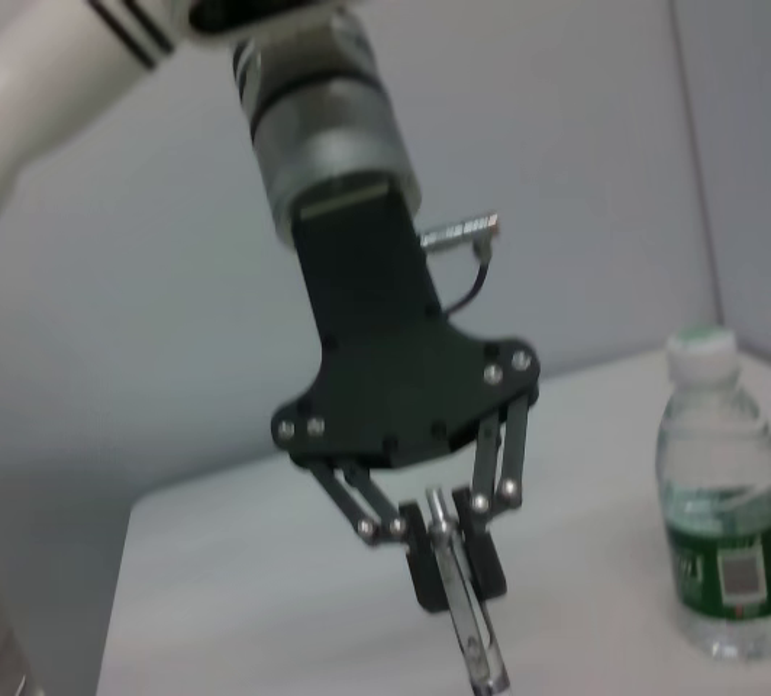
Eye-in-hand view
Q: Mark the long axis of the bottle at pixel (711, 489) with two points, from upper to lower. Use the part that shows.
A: (702, 329) and (721, 658)
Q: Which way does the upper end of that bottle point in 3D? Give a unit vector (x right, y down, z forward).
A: x=-0.12, y=-0.97, z=-0.20
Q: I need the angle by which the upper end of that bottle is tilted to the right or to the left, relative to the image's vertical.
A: 3° left
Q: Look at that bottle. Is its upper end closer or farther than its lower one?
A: Closer
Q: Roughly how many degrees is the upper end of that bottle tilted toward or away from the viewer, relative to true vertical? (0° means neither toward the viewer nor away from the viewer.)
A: 8° away
